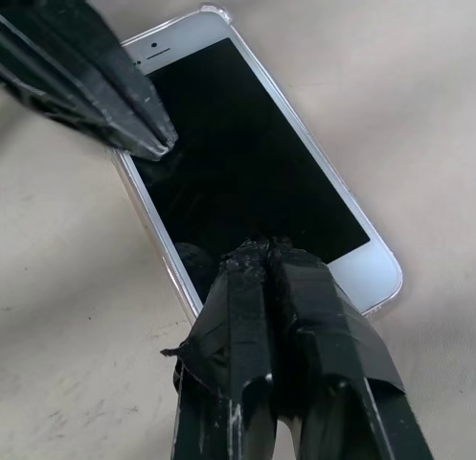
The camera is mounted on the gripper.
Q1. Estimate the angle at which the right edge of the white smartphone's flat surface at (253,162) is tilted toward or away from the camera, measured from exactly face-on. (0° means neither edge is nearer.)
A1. away by 3 degrees

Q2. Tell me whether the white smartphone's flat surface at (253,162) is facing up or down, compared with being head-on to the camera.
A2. up

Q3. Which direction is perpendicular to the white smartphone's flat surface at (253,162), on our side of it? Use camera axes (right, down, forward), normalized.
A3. [0.00, -0.32, -0.95]

